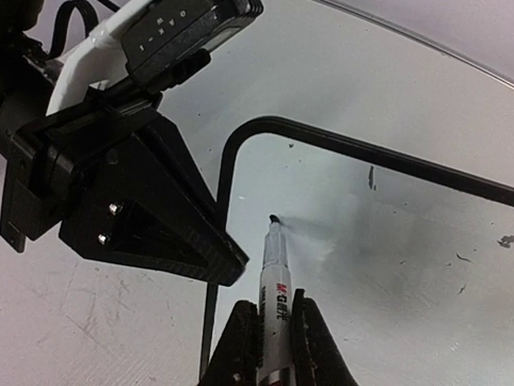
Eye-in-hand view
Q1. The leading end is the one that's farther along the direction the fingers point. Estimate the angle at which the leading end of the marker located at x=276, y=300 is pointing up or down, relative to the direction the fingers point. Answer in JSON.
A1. {"direction": "down", "degrees": 12}

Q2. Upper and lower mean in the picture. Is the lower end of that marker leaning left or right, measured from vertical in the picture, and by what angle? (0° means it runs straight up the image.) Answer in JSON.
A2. {"direction": "none", "degrees": 0}

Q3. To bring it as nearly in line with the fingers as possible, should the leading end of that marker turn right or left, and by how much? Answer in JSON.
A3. {"turn": "left", "degrees": 1}

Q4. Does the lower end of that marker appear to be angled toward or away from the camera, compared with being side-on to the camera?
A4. toward

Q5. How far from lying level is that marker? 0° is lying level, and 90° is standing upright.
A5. 36 degrees

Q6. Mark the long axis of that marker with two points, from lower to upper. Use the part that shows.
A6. x=276, y=385 and x=275, y=215

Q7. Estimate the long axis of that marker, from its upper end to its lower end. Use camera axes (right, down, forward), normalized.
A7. x=-0.05, y=0.40, z=-0.91

